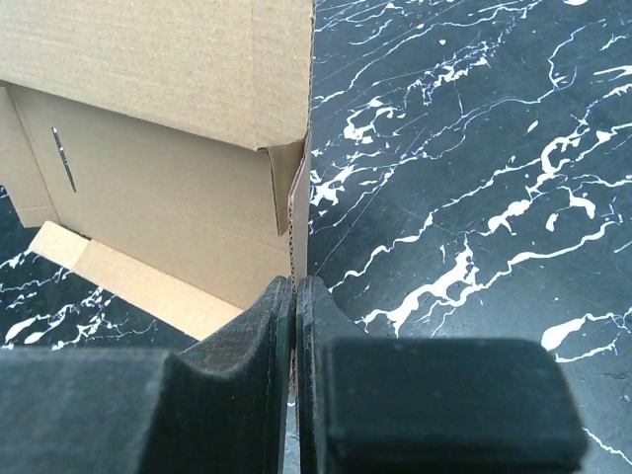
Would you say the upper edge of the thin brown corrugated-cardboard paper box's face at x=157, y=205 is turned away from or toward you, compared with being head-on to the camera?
toward me

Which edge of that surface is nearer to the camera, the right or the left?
the right edge

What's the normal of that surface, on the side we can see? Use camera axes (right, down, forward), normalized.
(-0.46, 0.46, -0.76)

